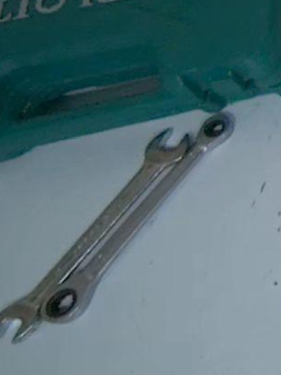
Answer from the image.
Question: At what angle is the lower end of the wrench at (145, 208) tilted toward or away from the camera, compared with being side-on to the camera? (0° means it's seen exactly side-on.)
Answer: 3° away from the camera

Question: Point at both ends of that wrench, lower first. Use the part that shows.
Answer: (47, 321) and (226, 114)

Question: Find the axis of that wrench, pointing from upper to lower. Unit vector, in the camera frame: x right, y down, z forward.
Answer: (-0.57, 0.82, 0.04)

